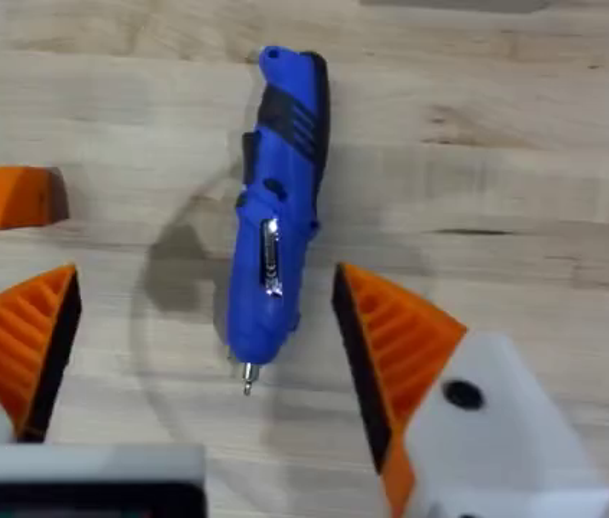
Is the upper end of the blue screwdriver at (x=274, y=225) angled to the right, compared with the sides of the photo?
yes
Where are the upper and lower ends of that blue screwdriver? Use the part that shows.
(x=302, y=48) and (x=248, y=395)
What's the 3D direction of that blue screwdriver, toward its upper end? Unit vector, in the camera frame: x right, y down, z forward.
x=0.15, y=-0.99, z=-0.01
